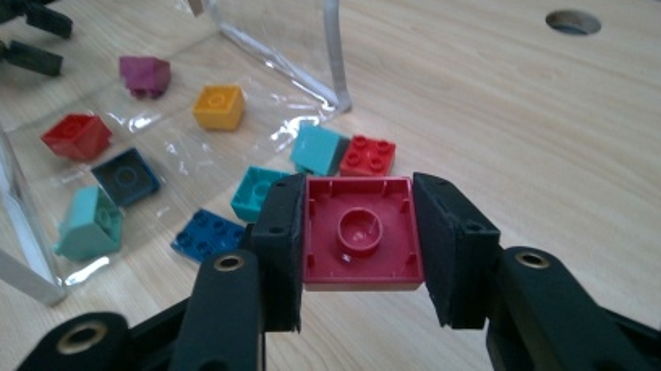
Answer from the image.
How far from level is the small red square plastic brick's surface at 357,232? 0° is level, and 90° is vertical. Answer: 5 deg
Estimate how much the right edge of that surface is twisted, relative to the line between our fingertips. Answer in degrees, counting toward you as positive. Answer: 1
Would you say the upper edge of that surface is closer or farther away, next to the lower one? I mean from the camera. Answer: farther away
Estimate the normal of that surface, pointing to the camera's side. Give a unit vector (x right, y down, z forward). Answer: (-0.01, -0.53, -0.85)
